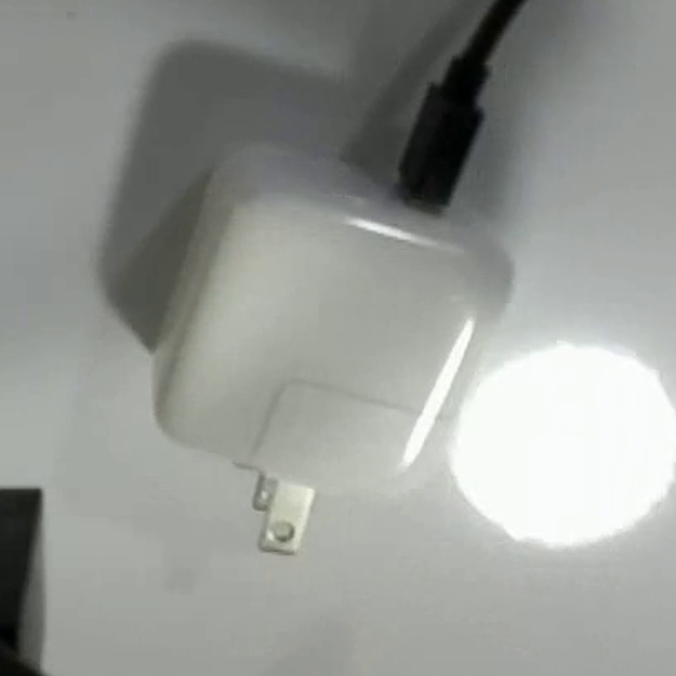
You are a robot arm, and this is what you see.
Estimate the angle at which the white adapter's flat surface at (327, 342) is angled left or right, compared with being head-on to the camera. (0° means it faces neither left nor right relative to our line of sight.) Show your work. Normal (right, down, forward): x=0.08, y=0.40, z=-0.91
Result: 4° right
